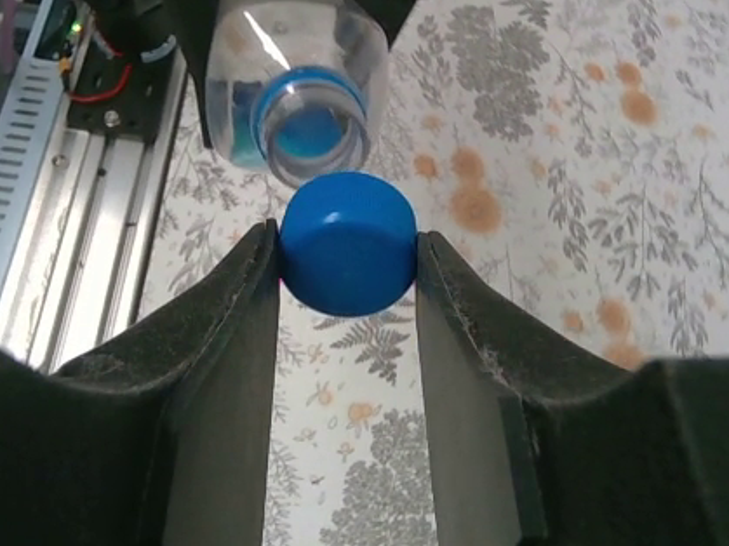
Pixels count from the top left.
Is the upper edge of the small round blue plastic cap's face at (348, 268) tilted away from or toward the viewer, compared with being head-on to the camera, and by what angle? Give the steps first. Normal (right, down, forward): [0.03, 0.62, -0.78]
Result: Toward the viewer by 38 degrees
